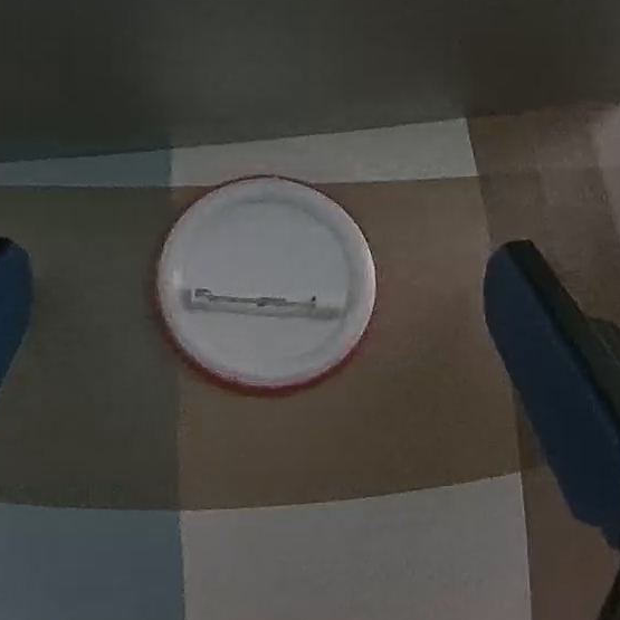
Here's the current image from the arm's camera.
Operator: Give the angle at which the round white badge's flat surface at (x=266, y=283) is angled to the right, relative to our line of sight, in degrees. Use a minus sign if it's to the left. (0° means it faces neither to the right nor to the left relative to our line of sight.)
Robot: 6
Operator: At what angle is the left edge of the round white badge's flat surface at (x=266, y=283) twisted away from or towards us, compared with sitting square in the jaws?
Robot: towards us by 4°
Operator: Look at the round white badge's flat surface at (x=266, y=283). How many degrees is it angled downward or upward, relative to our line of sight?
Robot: upward by 12°
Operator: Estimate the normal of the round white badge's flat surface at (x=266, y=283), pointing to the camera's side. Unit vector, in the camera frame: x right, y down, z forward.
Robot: (0.16, -0.18, -0.97)
